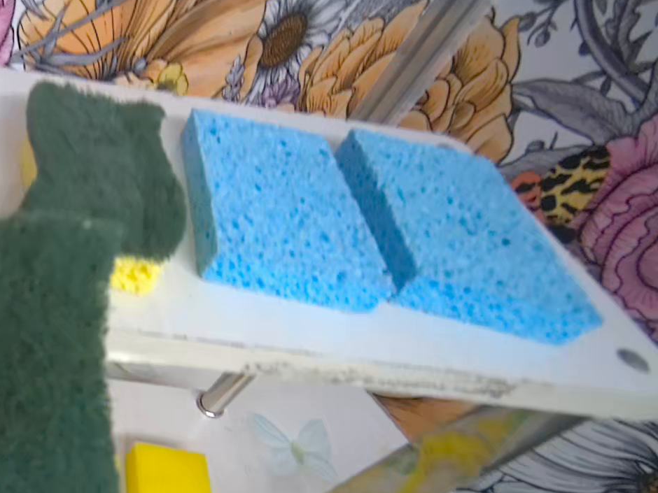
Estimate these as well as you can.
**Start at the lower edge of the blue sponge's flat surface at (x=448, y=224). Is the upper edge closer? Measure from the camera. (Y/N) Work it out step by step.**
Normal (right, down, forward): (0.52, -0.72, -0.45)
Result: N

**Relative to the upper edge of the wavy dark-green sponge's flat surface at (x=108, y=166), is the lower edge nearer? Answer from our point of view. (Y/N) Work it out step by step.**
Normal (right, down, forward): (0.55, -0.71, -0.44)
Result: Y

